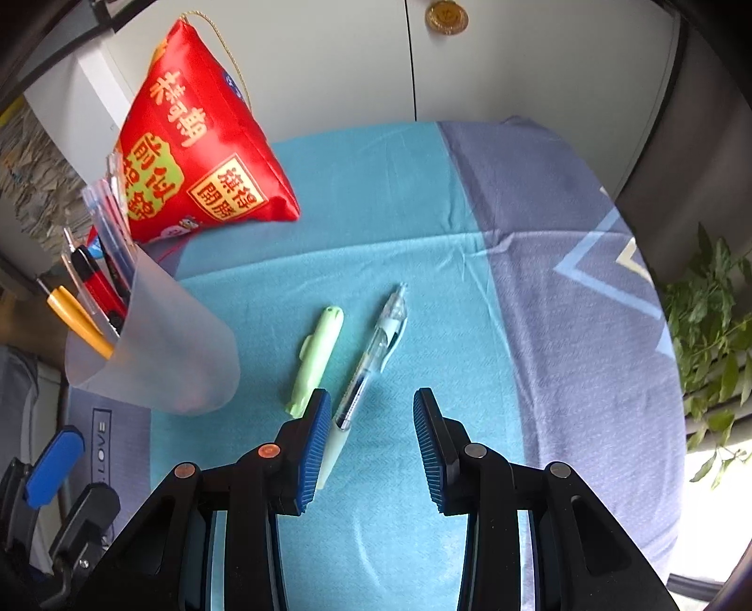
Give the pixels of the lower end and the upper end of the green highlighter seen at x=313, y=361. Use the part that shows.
x=292, y=417 and x=336, y=306
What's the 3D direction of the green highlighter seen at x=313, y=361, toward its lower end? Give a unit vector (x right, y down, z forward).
x=-0.33, y=0.88, z=-0.34
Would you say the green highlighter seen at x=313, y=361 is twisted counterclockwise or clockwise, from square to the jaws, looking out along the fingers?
clockwise
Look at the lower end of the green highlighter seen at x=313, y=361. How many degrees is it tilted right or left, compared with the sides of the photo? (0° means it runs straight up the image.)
22 deg left
